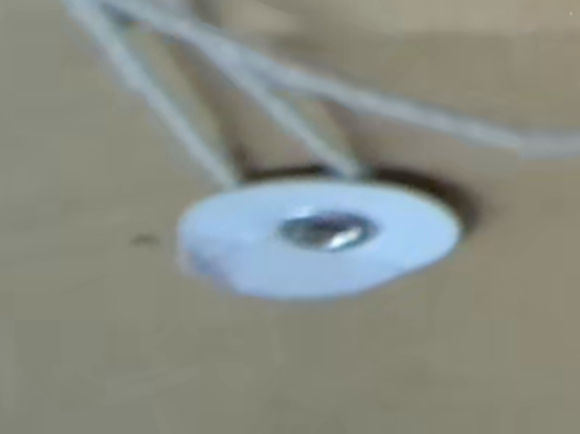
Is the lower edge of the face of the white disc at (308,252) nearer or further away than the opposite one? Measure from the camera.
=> further away
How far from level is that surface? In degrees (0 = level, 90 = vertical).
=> 74 degrees
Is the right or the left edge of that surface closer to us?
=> right
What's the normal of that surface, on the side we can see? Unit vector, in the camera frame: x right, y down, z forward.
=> (-0.34, 0.88, -0.34)
